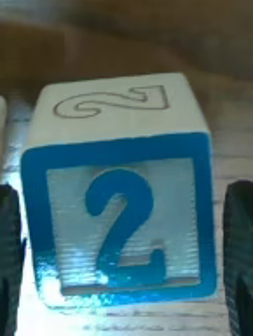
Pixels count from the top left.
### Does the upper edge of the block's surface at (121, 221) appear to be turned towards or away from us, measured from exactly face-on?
Towards

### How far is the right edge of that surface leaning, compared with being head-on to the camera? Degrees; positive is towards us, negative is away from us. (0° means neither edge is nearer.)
-2

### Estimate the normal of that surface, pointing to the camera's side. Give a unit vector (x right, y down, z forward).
[0.04, 0.35, -0.94]

